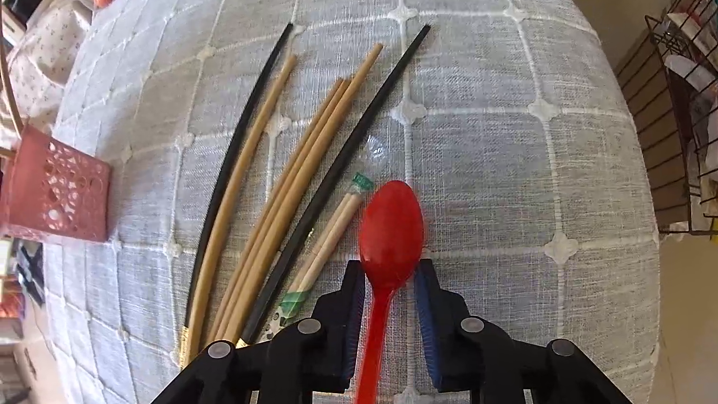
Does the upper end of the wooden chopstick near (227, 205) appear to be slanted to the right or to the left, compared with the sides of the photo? To the right
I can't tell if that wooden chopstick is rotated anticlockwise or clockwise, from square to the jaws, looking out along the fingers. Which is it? Clockwise
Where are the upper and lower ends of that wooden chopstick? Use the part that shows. (295, 55) and (189, 364)
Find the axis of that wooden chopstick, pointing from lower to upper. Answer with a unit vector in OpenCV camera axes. (0.32, -0.94, 0.12)
